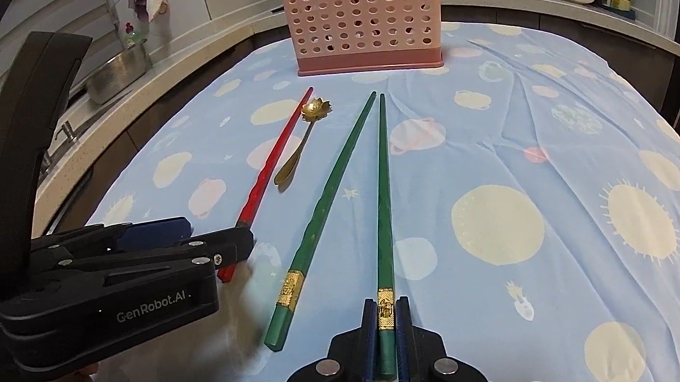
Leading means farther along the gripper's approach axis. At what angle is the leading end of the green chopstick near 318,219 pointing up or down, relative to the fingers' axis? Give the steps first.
Ends: upper 375,92; lower 271,349
Axis, lower to upper (right, down, forward): (0.26, -0.67, 0.69)
Fingers: (0.15, -0.11, 0.98)
Result: 36 deg up
